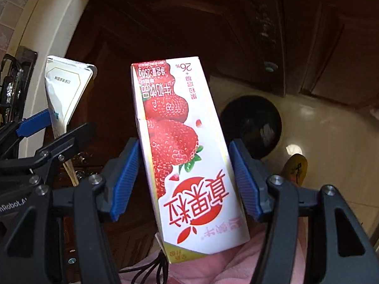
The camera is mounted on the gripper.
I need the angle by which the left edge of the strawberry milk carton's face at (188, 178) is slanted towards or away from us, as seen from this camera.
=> Towards by 5 degrees.
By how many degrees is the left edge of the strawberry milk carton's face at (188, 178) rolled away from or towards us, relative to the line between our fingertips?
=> Towards by 4 degrees.
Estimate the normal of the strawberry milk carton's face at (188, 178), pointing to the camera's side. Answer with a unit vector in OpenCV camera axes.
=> (0.10, -0.26, -0.96)
